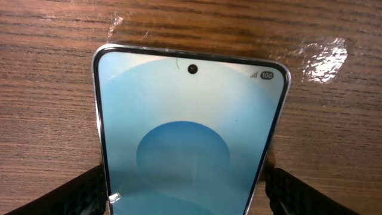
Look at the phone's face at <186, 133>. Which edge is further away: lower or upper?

The lower edge

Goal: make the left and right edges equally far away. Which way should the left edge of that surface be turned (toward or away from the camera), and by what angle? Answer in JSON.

{"turn": "none", "degrees": 0}

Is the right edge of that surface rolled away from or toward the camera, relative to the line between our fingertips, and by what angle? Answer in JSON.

{"direction": "away", "degrees": 2}

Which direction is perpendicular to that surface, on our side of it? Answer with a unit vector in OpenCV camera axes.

[0.02, 0.41, -0.91]

